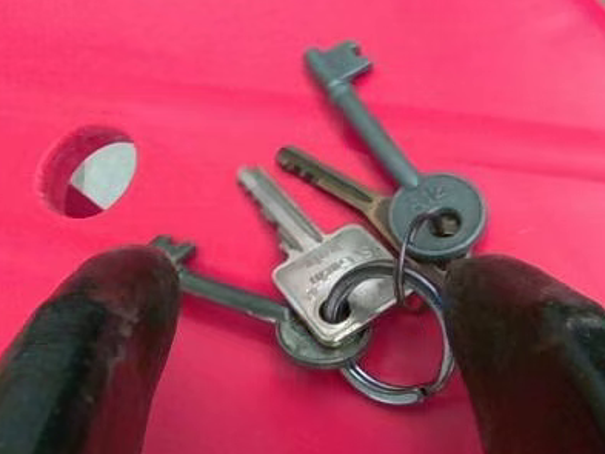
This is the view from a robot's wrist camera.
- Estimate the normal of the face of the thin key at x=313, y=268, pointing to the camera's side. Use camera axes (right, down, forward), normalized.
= [-0.17, -0.61, -0.77]
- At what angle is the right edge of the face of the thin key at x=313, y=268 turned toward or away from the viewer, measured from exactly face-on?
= 11° toward the viewer
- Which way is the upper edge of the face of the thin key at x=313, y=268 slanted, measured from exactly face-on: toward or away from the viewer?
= away from the viewer
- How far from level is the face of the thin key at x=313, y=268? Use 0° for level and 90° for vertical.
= 12°
